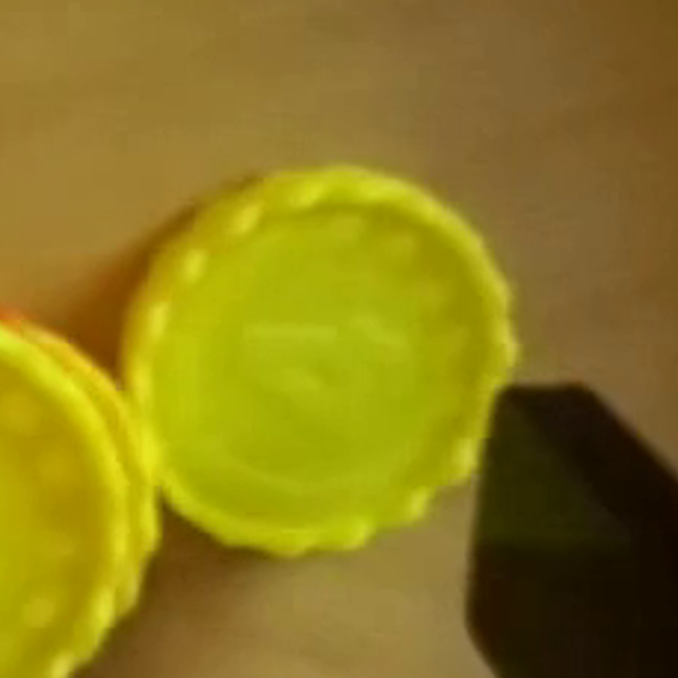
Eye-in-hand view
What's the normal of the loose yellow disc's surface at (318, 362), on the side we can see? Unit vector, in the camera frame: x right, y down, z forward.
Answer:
x=0.38, y=0.35, z=-0.85
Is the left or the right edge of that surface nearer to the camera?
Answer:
the left edge
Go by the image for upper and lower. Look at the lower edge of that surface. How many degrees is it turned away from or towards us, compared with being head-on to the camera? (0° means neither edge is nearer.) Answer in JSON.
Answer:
{"direction": "away", "degrees": 23}
